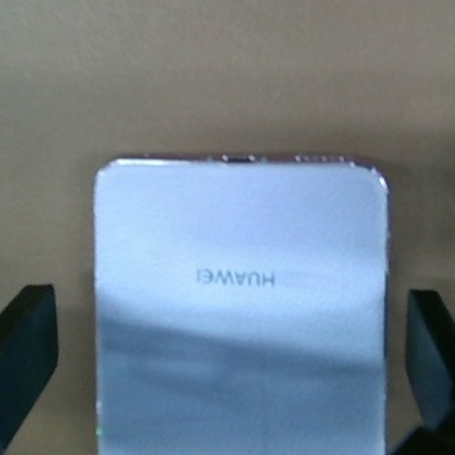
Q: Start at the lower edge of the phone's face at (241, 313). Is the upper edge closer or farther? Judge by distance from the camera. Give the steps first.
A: Normal (right, down, forward): [-0.13, 0.26, -0.96]
Result: Closer.
